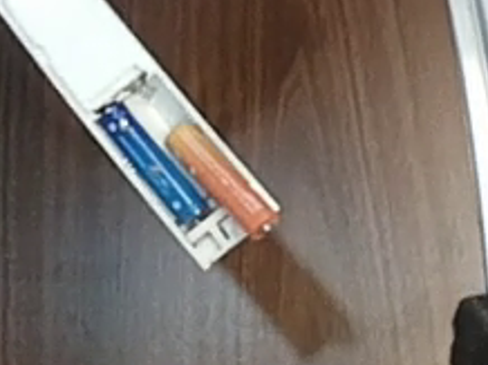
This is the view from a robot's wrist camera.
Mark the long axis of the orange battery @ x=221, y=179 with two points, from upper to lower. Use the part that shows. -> x=173, y=128 and x=269, y=230
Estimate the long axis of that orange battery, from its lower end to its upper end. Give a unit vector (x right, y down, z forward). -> x=-0.68, y=-0.73, z=0.11
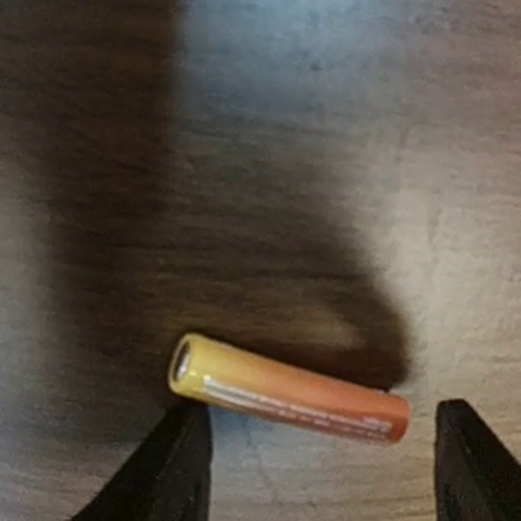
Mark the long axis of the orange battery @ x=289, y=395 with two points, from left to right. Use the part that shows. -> x=172, y=358 and x=407, y=425
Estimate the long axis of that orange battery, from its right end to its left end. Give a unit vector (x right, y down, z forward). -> x=-0.92, y=-0.34, z=-0.18
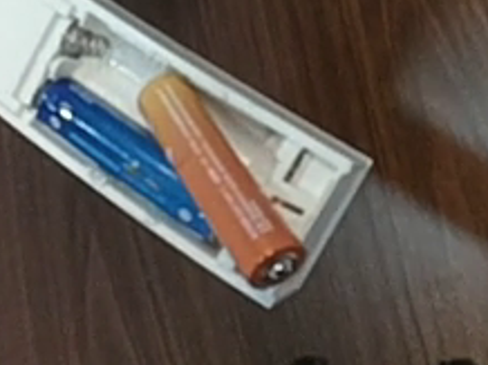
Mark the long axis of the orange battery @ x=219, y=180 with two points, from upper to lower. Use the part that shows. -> x=158, y=78 and x=283, y=280
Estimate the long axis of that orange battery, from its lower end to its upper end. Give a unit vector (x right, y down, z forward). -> x=-0.47, y=-0.73, z=0.49
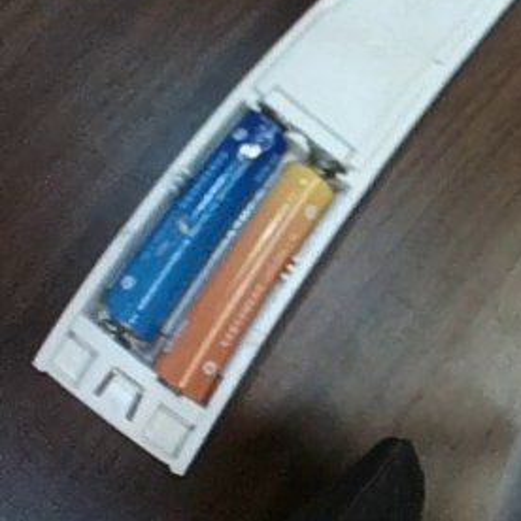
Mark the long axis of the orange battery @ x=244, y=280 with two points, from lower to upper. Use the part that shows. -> x=176, y=391 and x=318, y=174
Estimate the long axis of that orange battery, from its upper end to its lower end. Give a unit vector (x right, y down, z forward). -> x=-0.58, y=0.82, z=-0.06
